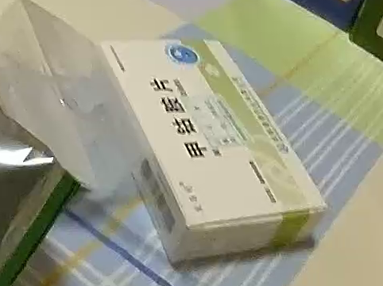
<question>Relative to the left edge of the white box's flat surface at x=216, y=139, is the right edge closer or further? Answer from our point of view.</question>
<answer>Further.</answer>
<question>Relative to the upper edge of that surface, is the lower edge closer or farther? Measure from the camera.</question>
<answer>Closer.</answer>
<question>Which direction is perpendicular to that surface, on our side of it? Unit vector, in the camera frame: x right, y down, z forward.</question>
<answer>[0.29, -0.69, -0.66]</answer>
